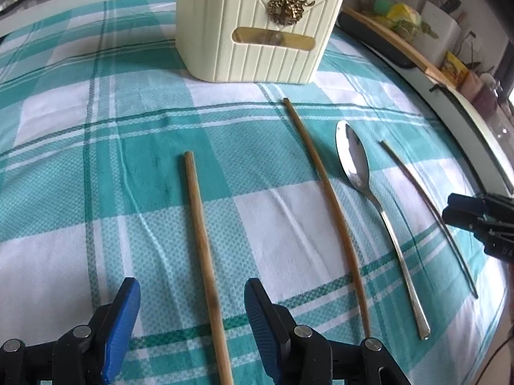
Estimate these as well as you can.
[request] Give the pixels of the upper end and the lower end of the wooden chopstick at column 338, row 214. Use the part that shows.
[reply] column 284, row 98 and column 367, row 337
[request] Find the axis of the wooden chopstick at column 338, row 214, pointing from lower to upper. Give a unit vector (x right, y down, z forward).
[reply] (-0.21, -0.83, 0.51)
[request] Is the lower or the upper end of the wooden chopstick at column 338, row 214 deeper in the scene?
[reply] upper
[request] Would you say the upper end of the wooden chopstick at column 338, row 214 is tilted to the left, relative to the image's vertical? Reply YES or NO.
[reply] YES
